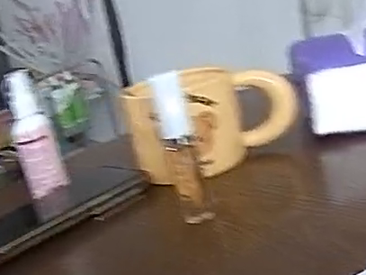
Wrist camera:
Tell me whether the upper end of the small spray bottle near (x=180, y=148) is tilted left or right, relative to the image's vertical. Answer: left
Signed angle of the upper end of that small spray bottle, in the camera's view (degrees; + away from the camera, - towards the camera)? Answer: -17
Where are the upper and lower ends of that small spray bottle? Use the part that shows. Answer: (x=162, y=73) and (x=199, y=223)
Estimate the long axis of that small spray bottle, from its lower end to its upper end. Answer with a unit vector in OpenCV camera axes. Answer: (-0.23, -0.93, -0.28)
